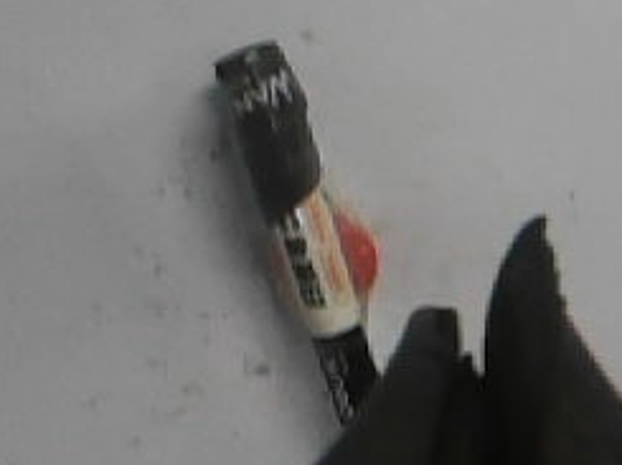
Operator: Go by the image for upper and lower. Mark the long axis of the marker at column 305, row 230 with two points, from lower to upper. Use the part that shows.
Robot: column 364, row 416 and column 246, row 47
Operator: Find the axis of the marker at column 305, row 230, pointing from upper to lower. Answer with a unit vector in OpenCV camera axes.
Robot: (0.30, 0.92, 0.24)
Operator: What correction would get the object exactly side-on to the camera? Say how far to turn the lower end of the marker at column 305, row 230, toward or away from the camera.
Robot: Turn it toward the camera by 14°
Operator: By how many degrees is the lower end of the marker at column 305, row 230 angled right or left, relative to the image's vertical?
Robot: Right by 18°
